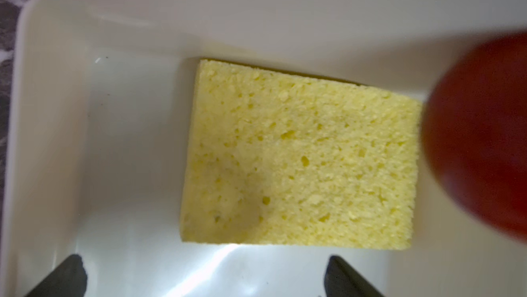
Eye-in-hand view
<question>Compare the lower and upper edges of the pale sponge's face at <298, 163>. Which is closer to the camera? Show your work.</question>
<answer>Normal (right, down, forward): (0.37, 0.10, -0.92)
Result: upper</answer>
